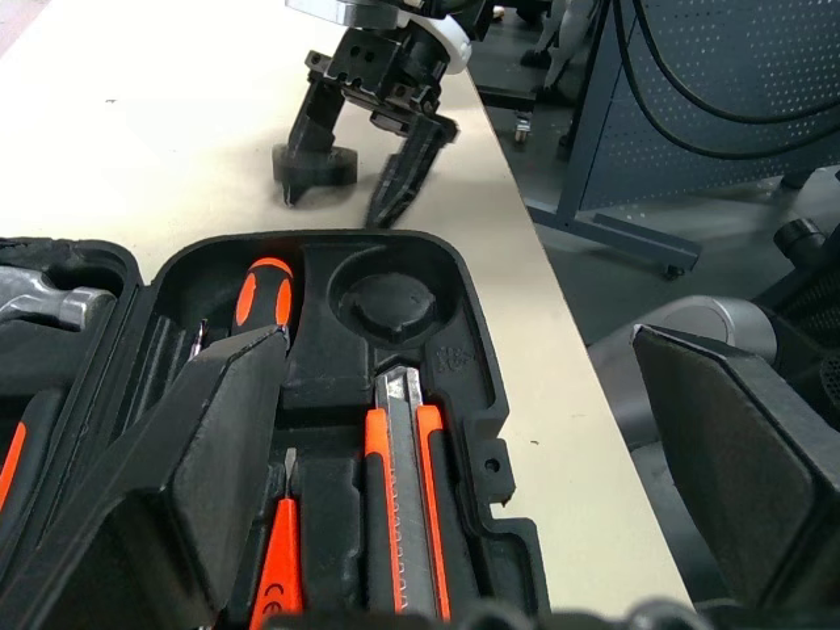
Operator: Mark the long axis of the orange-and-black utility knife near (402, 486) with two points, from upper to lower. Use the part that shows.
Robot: (397, 366) and (408, 621)
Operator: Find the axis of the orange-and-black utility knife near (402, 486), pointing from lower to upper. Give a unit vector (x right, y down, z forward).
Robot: x=-0.06, y=-0.70, z=0.72
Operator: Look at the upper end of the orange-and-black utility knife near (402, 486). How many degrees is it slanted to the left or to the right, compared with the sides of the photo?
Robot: 2 degrees left.
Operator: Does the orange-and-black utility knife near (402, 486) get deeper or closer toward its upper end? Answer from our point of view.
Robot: Deeper.
